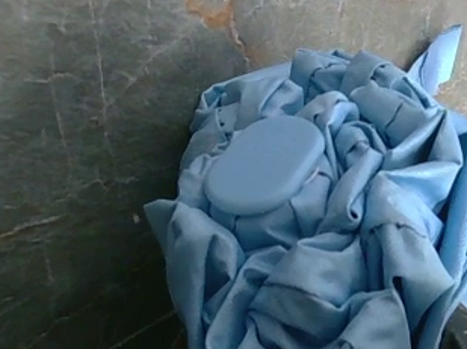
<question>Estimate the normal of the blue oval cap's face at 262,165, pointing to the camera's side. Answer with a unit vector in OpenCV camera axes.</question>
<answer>x=-0.27, y=-0.66, z=-0.70</answer>
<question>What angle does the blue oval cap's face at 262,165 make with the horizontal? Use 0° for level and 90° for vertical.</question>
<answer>89°.</answer>
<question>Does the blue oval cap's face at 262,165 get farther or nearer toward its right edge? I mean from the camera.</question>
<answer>Nearer.</answer>
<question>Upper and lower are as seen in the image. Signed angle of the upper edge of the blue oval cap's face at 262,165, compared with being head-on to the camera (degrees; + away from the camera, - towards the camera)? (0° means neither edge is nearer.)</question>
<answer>43</answer>
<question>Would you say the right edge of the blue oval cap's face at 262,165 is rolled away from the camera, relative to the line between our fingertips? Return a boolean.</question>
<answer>False</answer>
